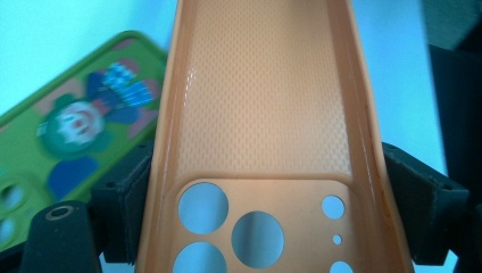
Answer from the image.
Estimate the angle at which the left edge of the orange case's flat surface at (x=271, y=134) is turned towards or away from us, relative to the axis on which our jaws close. 0°
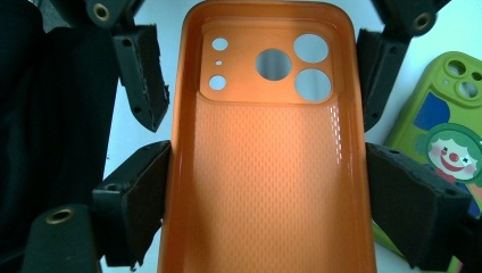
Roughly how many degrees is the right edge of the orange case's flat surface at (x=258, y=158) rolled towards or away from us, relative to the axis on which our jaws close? Towards by 1°
